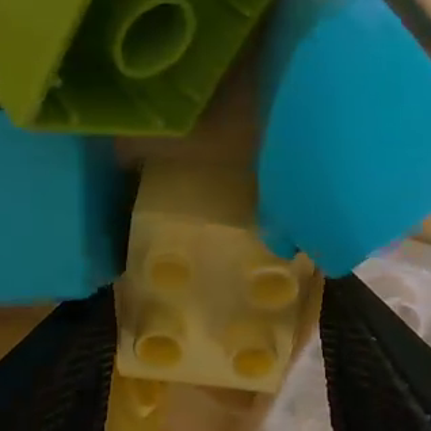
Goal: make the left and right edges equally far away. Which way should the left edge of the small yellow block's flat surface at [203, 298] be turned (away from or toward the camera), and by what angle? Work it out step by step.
Normal (right, down, forward): (-0.10, 0.37, -0.92)
Result: turn it 8° toward the camera
